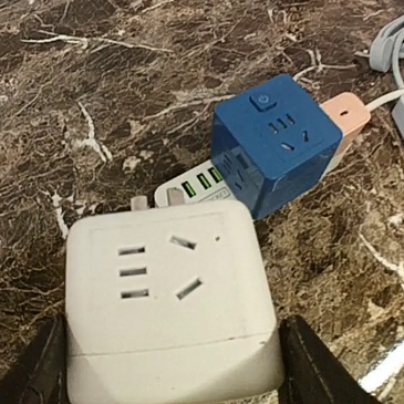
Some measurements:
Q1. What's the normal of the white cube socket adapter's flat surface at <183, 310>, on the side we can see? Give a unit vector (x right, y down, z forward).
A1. (0.00, -0.51, -0.86)

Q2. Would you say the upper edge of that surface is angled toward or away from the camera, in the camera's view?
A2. away

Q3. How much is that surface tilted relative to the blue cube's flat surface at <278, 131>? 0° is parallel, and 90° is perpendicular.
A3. 7°

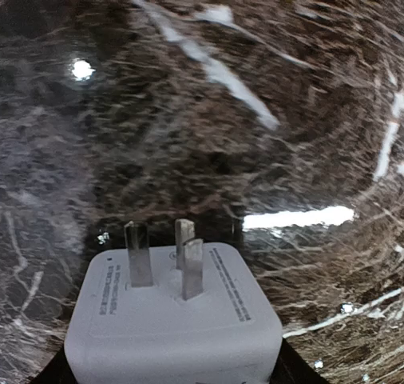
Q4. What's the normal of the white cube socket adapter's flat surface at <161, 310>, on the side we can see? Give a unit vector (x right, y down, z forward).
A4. (0.00, -0.94, -0.33)

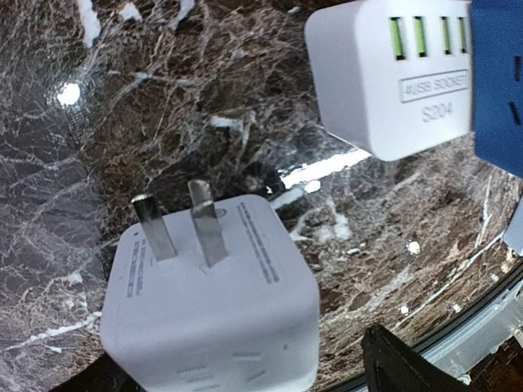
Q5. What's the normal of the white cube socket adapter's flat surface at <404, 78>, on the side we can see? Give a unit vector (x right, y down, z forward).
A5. (0.25, 0.44, -0.86)

